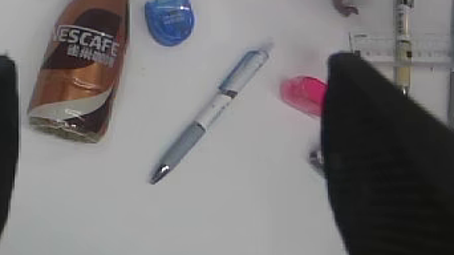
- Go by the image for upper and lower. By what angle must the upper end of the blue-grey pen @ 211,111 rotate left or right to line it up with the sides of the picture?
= Turn it left by 40°.
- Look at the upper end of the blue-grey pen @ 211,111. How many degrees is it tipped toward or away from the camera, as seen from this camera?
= Away from the camera by 17°.
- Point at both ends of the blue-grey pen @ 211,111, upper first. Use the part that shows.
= 268,42 and 151,183
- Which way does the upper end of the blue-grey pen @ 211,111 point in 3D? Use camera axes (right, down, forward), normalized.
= [0.62, -0.73, 0.28]
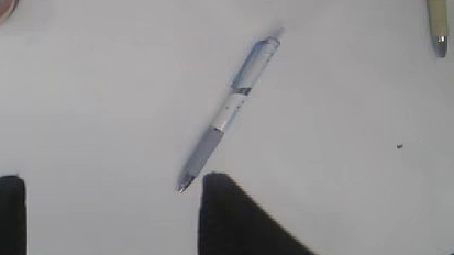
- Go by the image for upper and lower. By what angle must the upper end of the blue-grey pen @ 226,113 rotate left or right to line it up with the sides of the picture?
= Turn it left by 30°.
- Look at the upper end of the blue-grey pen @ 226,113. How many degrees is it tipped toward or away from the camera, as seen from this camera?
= Away from the camera by 8°.
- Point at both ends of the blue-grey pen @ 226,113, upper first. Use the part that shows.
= 273,34 and 180,191
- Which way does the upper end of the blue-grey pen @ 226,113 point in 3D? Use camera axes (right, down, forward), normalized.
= [0.50, -0.86, 0.12]
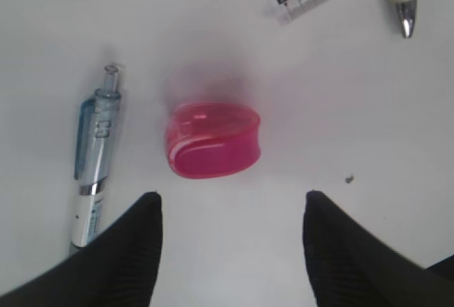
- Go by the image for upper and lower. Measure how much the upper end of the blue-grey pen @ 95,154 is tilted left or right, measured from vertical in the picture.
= Right by 7°.
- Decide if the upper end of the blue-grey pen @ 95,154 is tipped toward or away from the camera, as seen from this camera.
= Toward the camera.
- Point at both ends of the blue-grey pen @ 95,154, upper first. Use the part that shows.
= 106,64 and 82,252
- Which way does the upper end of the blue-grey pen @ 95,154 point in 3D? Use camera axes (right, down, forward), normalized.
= [0.24, -0.86, -0.44]
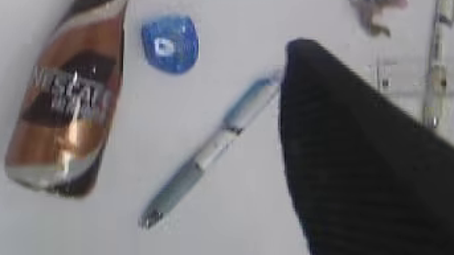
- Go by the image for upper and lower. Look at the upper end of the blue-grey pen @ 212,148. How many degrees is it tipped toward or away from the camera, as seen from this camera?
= Away from the camera by 7°.
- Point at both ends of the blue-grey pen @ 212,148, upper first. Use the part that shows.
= 279,72 and 142,228
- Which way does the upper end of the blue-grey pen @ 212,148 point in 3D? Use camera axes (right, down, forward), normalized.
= [0.67, -0.73, 0.16]
